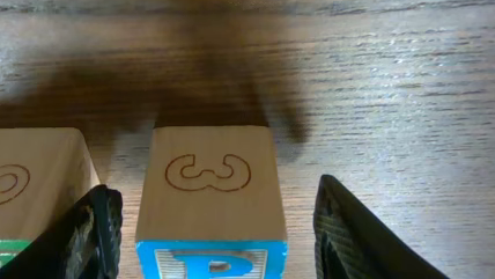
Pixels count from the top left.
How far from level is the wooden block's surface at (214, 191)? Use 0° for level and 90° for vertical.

87°

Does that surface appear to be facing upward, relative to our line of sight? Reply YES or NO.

YES

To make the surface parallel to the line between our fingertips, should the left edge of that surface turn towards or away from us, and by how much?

0°

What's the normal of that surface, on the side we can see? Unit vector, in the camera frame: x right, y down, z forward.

(0.08, -0.63, -0.77)

